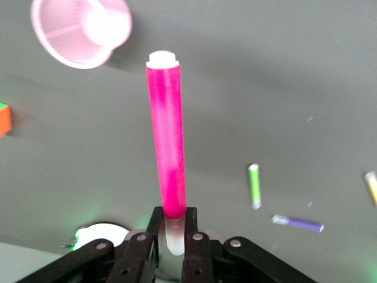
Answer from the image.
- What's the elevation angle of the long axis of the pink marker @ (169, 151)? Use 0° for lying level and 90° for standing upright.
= 6°
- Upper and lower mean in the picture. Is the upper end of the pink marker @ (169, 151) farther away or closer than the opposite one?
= closer
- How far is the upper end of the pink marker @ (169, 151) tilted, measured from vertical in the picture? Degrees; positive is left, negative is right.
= 5
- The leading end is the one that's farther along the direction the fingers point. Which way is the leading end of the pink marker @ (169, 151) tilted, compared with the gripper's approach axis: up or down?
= down
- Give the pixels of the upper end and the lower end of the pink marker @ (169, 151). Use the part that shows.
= (160, 50) and (179, 254)
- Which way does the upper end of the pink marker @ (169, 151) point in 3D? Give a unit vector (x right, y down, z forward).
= (-0.04, -0.88, -0.47)
